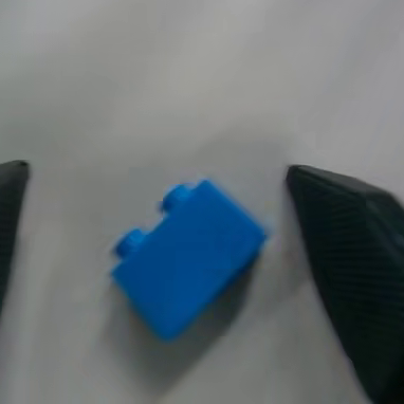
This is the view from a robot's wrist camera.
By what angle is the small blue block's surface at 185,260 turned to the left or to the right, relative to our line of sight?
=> 6° to the left
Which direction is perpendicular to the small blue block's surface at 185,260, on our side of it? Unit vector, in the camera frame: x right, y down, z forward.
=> [-0.07, -0.16, -0.99]
